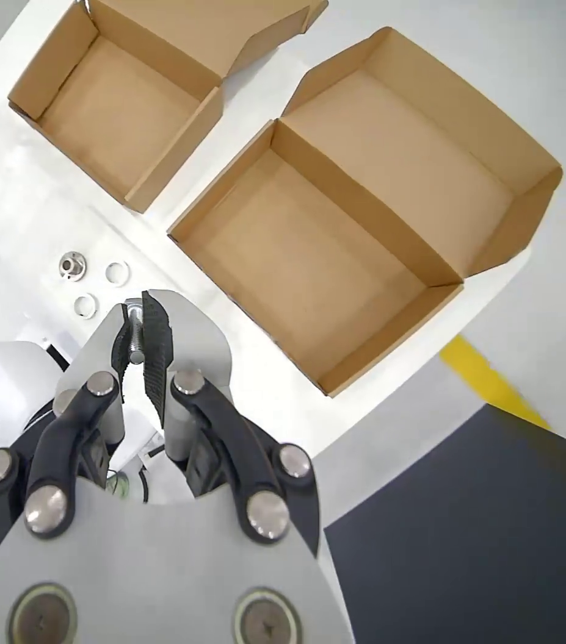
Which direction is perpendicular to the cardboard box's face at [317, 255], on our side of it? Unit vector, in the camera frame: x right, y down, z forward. x=0.10, y=0.04, z=-0.99
